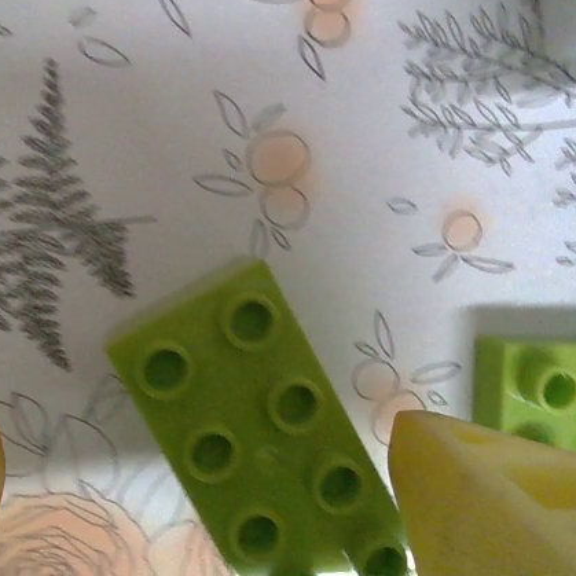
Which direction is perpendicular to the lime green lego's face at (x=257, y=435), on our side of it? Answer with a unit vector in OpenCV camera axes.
[0.27, 0.14, -0.95]
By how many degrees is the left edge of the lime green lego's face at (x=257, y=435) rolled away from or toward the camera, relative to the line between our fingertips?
5 degrees toward
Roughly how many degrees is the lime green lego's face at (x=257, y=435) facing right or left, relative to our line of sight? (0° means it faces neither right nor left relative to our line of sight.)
13 degrees right
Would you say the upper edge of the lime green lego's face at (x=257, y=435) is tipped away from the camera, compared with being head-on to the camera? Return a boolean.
False
